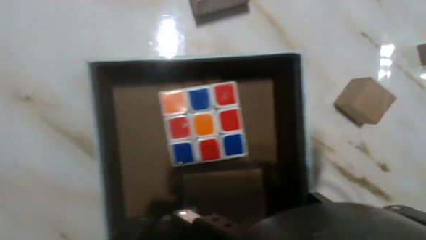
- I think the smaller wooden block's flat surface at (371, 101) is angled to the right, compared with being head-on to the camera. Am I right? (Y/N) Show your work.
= Normal (right, down, forward): (0.09, 0.11, -0.99)
Result: Y
